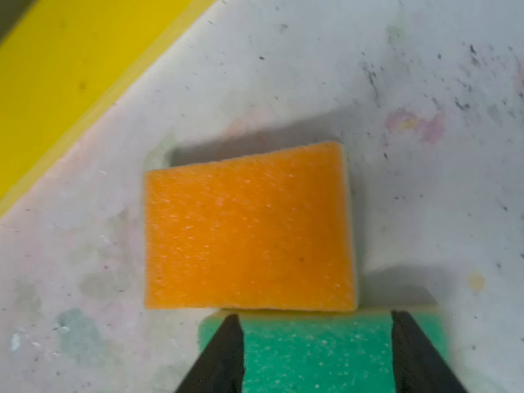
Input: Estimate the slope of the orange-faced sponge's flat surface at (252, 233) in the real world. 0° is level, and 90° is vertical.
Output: 2 deg
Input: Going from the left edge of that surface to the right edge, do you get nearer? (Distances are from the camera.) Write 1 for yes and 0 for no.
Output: 1
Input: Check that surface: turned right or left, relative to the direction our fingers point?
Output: left
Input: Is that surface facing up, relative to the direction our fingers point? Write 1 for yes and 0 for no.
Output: 1
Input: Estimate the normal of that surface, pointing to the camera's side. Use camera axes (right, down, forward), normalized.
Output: x=-0.51, y=0.01, z=-0.86
